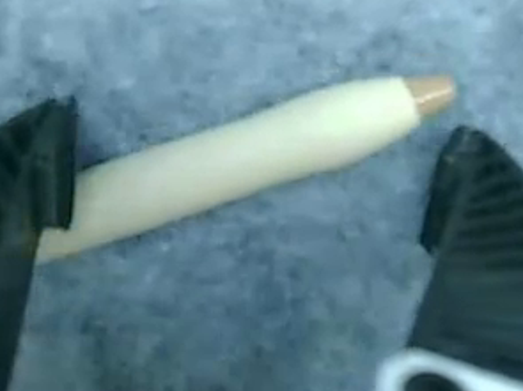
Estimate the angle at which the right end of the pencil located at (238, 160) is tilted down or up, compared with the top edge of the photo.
Up by 20°.

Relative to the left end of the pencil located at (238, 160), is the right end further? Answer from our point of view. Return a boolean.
False

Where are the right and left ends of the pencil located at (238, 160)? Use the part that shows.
(454, 84) and (29, 235)

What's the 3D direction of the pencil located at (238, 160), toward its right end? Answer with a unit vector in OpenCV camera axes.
(0.93, -0.33, -0.13)

